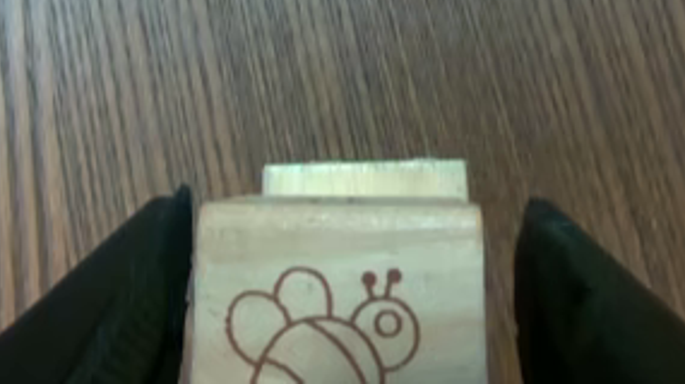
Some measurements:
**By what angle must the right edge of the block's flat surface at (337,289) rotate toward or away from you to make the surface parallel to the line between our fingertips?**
0 degrees

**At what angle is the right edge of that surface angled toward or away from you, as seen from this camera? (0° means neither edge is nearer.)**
1 degree toward

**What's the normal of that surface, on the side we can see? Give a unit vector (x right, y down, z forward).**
x=-0.02, y=-0.04, z=-1.00

